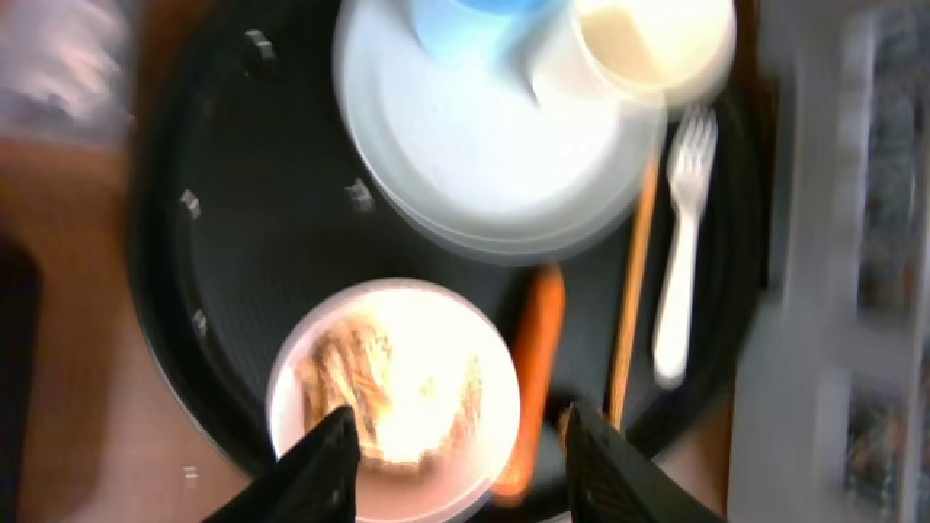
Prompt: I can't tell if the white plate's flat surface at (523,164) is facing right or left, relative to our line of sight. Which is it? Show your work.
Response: Normal (right, down, forward): x=0.18, y=0.01, z=-0.98
Result: right

